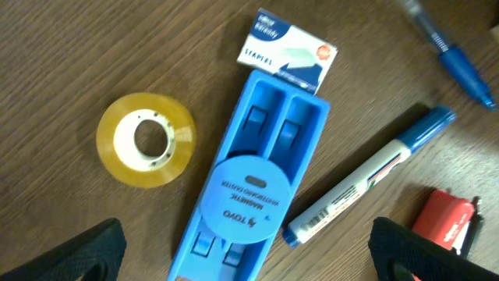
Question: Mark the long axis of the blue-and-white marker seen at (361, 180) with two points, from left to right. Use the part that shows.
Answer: (285, 241) and (449, 109)

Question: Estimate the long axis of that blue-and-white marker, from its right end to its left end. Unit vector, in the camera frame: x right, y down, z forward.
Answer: (-0.78, 0.63, 0.02)

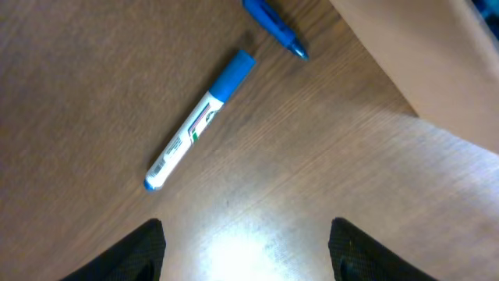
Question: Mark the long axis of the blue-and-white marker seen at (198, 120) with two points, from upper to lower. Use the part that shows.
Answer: (248, 54) and (146, 189)

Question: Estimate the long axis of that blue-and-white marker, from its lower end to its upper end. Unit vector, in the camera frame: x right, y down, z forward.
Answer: (0.62, -0.73, -0.29)

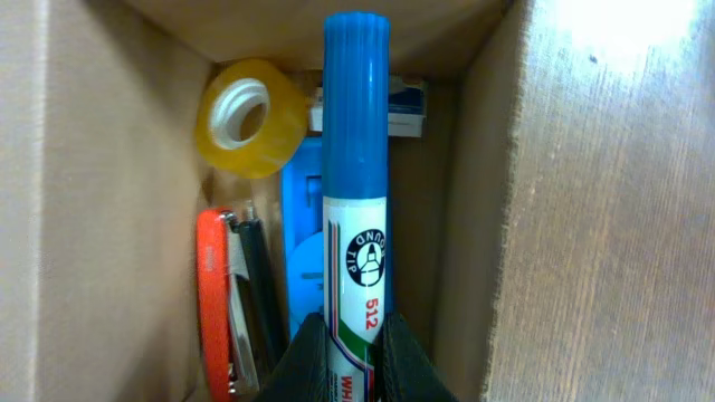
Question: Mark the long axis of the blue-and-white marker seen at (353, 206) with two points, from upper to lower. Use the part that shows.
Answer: (353, 12) and (354, 401)

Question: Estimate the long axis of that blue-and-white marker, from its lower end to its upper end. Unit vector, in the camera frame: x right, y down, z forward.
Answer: (0.00, -1.00, -0.07)

